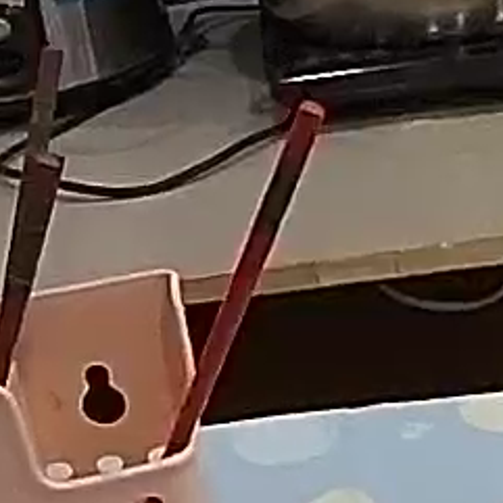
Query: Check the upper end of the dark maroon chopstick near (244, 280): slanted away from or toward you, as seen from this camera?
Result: Toward.
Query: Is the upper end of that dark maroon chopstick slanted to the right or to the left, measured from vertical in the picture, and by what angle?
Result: 22 deg right.
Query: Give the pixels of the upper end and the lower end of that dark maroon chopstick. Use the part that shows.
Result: (314, 100) and (171, 459)
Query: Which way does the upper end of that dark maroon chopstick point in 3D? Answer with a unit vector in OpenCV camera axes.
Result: x=0.33, y=-0.84, z=-0.42
